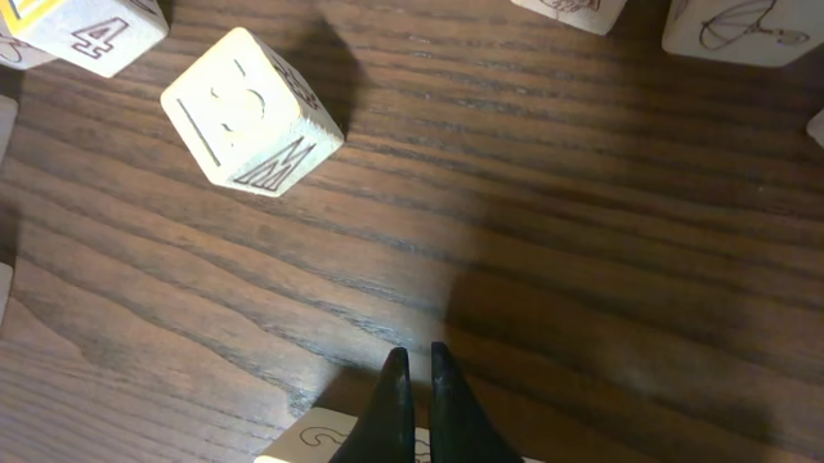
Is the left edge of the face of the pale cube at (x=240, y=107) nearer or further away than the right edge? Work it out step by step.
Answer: Normal (right, down, forward): x=-0.19, y=-0.04, z=-0.98
Result: Further away.
